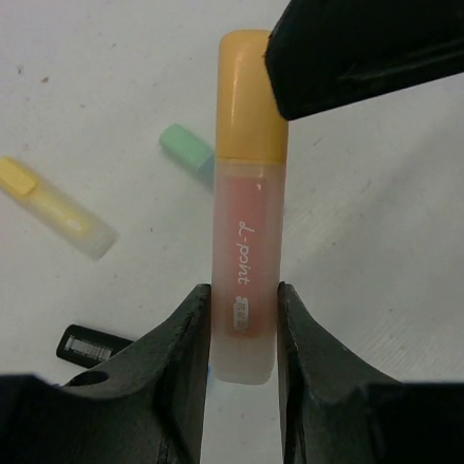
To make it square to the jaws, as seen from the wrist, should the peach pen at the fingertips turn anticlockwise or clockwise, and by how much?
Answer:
turn it 1° anticlockwise
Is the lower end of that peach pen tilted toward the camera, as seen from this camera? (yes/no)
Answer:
no
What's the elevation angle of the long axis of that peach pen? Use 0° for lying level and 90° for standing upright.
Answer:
30°
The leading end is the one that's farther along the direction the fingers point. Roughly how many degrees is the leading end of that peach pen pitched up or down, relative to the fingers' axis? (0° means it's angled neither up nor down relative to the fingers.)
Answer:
51° up
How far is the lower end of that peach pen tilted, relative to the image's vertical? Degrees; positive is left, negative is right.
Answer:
1
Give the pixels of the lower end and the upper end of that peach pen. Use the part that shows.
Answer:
x=244, y=384 and x=249, y=30
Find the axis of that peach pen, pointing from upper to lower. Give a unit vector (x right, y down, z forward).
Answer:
[-0.01, 0.98, 0.18]
